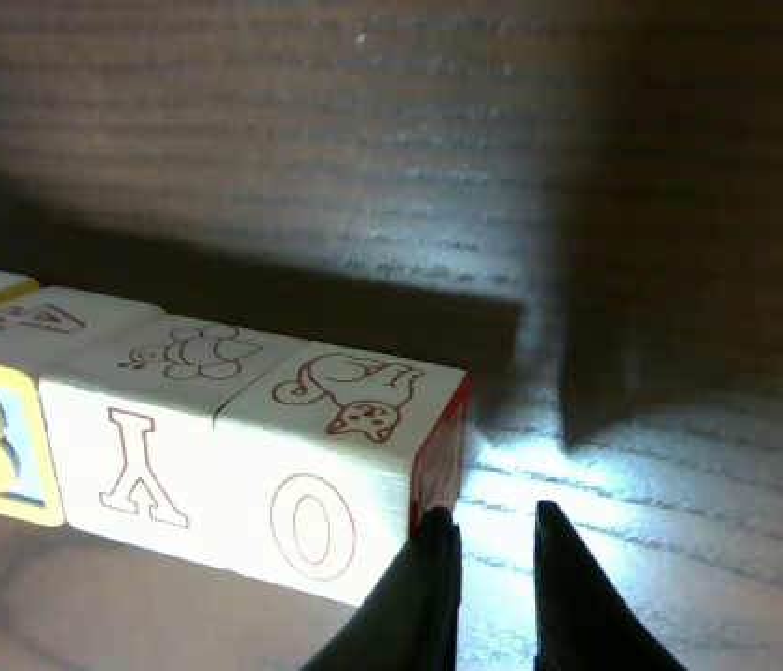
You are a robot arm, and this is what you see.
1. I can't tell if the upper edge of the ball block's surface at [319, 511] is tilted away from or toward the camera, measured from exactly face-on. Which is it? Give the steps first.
Normal (right, down, forward): (-0.35, 0.35, -0.87)
Result: Toward.
